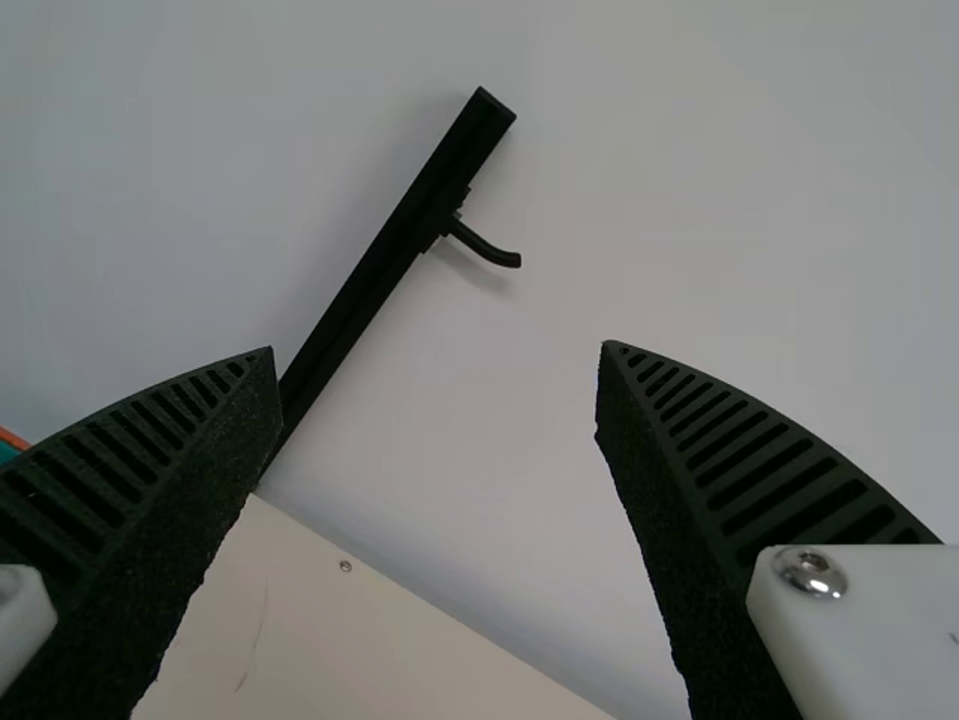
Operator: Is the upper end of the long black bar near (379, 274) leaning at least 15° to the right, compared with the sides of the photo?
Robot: Yes.
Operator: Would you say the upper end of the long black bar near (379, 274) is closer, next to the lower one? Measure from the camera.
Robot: Yes.
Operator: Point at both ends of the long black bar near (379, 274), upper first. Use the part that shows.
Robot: (500, 103) and (260, 445)
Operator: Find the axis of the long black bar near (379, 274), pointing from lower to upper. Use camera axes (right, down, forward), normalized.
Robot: x=0.60, y=-0.73, z=-0.33
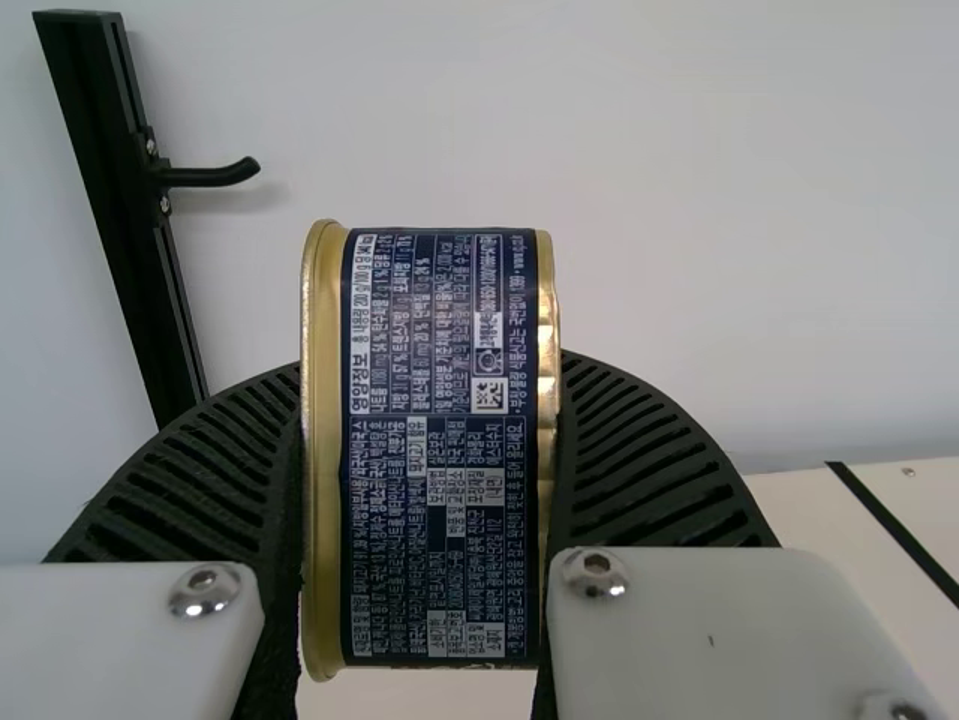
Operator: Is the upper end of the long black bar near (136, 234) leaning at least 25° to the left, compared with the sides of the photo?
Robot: No.
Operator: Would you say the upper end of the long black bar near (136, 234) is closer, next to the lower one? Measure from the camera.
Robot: Yes.
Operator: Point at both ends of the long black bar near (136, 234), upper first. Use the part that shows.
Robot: (78, 10) and (184, 421)
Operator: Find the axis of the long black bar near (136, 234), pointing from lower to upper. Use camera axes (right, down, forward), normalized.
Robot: x=0.07, y=-0.83, z=-0.55
